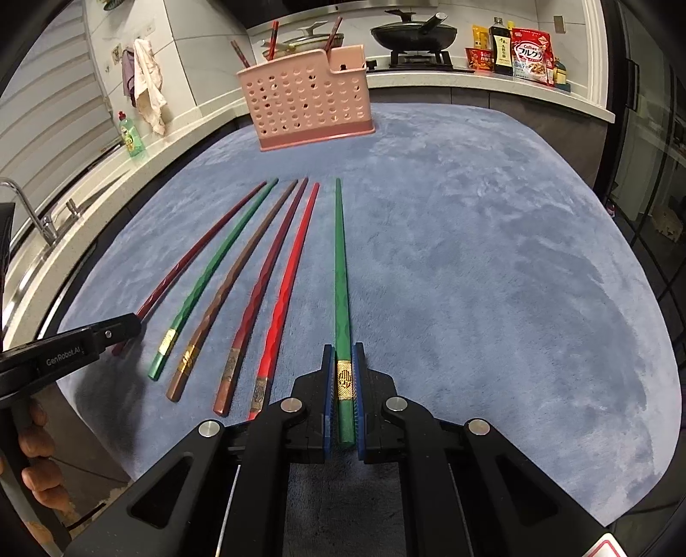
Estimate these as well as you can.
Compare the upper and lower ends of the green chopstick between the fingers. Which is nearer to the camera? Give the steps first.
Ends: upper [337, 178]; lower [347, 447]
Axis, lower to upper (right, down, forward): [-0.03, -0.71, 0.71]
Result: the lower end
